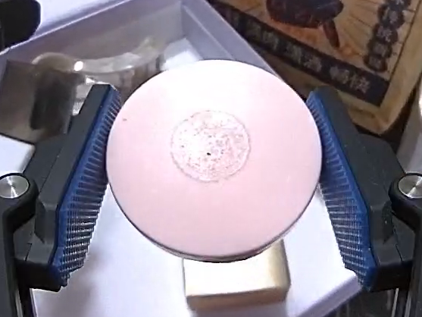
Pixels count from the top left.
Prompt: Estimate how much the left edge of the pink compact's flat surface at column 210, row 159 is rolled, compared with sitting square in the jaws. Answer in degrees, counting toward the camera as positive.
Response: -3

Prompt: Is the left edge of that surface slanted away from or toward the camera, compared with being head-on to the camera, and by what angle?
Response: 3 degrees away

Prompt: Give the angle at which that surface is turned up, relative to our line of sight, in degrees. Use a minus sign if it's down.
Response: 18

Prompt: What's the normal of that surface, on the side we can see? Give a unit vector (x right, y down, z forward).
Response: (-0.05, -0.31, -0.95)

